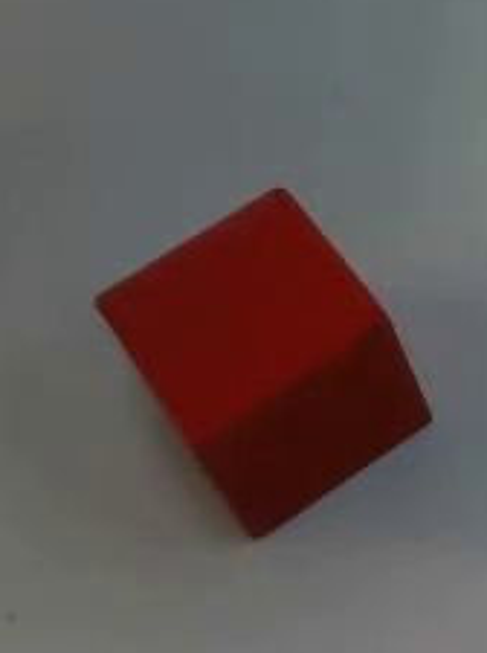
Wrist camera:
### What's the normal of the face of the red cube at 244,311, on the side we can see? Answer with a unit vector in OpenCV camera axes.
(-0.22, -0.55, -0.80)

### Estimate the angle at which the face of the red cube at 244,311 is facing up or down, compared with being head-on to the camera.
35 degrees up

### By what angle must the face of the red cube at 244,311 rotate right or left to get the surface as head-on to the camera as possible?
turn it 16 degrees right

